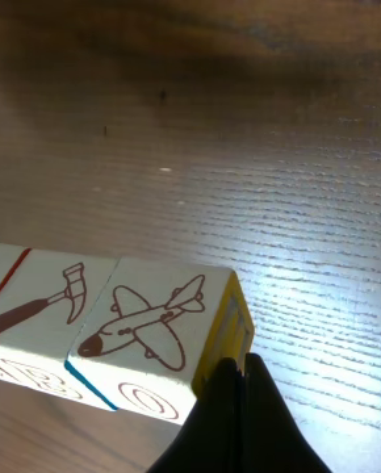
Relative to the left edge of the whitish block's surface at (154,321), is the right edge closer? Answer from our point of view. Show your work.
Normal (right, down, forward): x=-0.23, y=-0.67, z=-0.70
Result: yes
